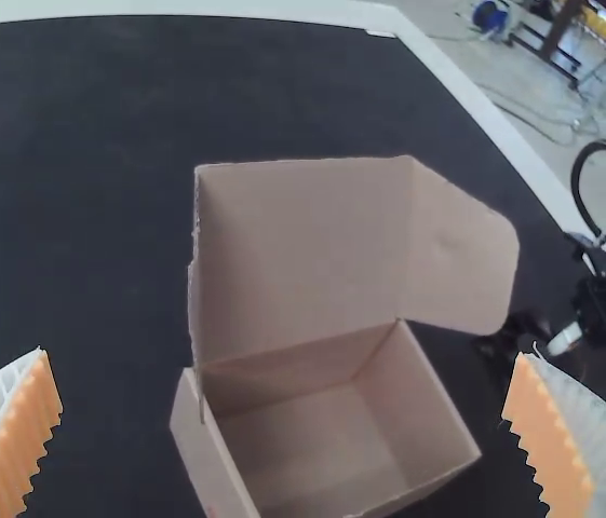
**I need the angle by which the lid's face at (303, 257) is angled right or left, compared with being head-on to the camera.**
31° right

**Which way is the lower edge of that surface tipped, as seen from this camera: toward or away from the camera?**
Away from the camera

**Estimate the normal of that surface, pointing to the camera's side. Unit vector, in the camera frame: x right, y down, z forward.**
x=0.49, y=0.35, z=-0.80

